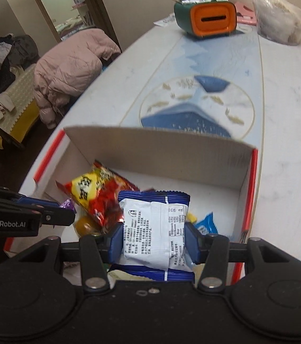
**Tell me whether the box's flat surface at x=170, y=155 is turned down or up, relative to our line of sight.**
Down

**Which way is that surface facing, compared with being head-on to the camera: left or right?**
Left

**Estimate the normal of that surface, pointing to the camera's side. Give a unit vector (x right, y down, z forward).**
[-0.32, 0.82, -0.48]

